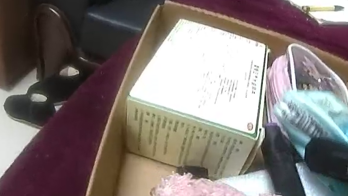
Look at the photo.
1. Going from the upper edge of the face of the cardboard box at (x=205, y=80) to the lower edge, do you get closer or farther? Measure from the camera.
Closer.
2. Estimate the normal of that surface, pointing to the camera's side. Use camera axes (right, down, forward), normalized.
x=0.16, y=-0.74, z=-0.66
